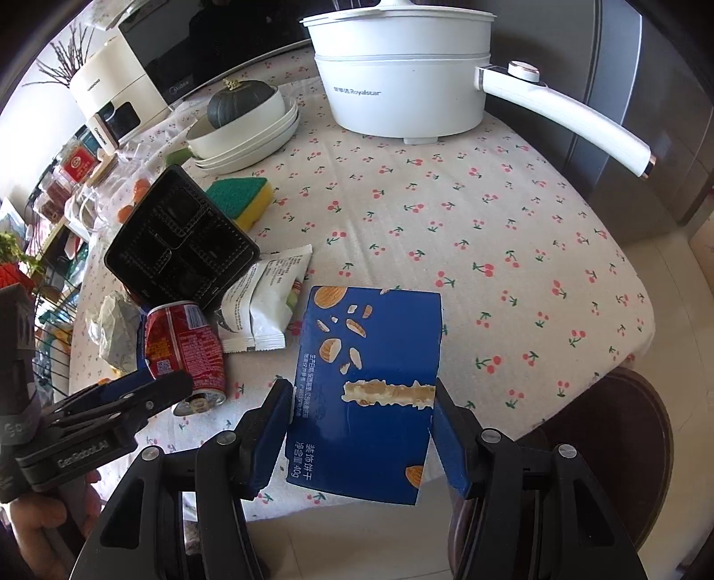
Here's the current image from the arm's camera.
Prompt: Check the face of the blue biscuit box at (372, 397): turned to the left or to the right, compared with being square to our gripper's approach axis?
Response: To the left

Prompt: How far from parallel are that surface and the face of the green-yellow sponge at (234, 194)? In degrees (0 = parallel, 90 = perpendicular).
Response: 12 degrees

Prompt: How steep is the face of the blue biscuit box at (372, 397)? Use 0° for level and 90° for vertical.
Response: 14 degrees

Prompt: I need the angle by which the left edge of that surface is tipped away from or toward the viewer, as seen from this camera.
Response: 6 degrees away from the viewer

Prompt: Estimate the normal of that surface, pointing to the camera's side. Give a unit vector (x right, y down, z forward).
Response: [-0.17, -0.27, -0.95]

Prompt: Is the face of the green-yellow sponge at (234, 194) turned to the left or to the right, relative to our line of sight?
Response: To the left

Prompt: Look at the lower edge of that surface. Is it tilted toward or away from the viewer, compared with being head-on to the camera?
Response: Toward the viewer

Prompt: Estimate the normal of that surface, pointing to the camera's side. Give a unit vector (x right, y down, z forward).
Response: [-0.19, -0.47, -0.86]

